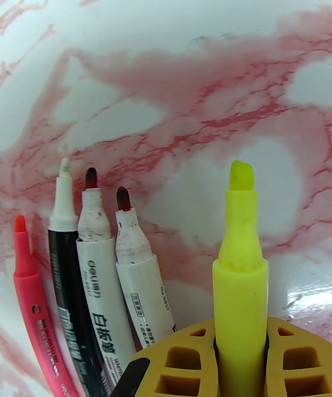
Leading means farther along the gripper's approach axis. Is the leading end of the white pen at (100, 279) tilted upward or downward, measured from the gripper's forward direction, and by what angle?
62° up
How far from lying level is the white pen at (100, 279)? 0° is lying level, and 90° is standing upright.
4°
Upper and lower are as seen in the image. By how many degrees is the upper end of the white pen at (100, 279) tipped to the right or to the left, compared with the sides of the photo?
10° left
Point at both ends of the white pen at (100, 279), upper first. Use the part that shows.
(91, 167) and (129, 385)
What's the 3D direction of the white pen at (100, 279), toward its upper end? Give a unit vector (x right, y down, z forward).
(-0.06, -1.00, 0.03)
